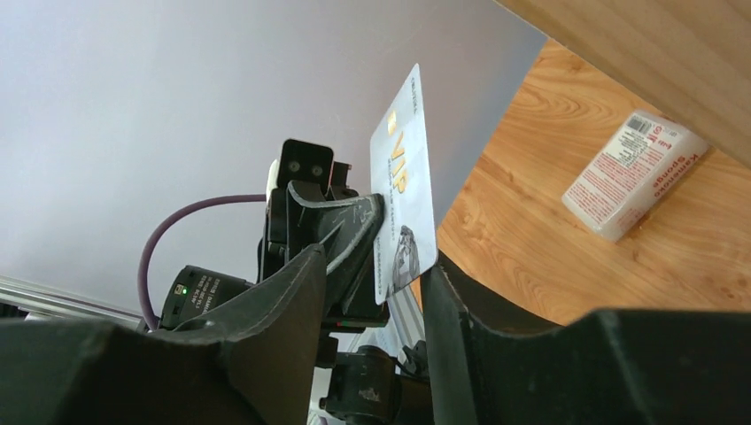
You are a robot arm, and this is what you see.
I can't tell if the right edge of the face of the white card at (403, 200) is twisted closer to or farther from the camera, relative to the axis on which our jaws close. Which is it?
Closer

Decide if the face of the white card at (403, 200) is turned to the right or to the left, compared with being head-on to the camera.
Left

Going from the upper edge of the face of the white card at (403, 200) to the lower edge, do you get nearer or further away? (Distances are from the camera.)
Nearer

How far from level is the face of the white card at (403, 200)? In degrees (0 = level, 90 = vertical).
13°

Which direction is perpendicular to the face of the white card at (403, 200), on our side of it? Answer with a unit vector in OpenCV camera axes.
[-0.92, -0.14, -0.37]

